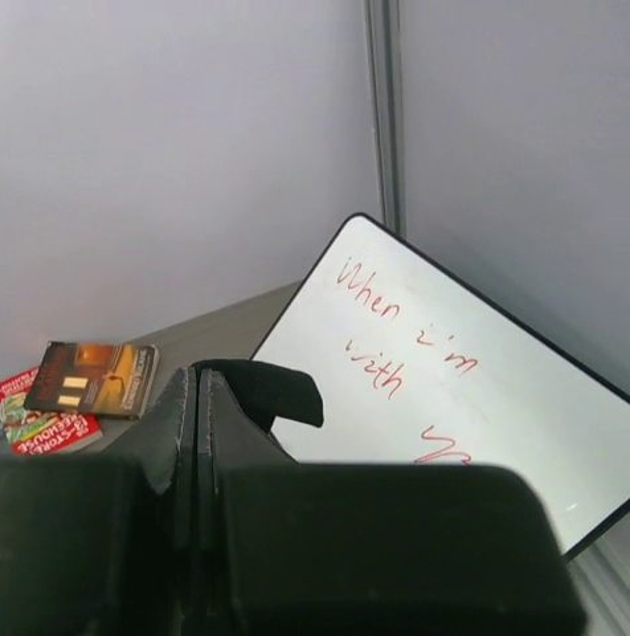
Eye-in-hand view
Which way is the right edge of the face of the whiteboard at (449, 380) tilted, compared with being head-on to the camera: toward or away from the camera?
Toward.
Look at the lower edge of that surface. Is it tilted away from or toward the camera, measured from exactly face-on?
Toward.
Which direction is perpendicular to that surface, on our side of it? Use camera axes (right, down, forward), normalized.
x=-0.63, y=-0.24, z=-0.74
